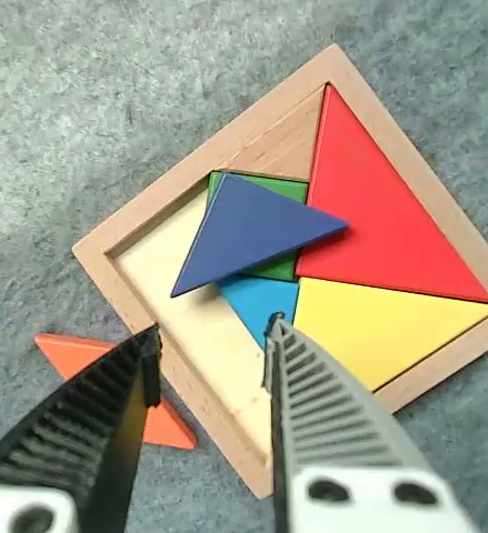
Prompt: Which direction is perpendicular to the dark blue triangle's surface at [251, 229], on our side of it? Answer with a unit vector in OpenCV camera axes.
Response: [-0.03, -0.08, -1.00]

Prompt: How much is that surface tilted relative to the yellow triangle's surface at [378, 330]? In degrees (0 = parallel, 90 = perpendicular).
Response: 9 degrees.

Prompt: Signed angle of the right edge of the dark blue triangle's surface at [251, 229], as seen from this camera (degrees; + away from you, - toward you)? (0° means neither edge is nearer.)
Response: -1

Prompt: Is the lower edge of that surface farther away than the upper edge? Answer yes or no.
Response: No.

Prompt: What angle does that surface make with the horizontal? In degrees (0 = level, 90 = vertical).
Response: 9 degrees.

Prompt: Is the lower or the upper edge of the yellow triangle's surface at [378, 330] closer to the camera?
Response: The upper edge.

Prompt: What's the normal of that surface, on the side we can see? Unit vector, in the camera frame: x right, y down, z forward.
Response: [0.01, 0.08, -1.00]

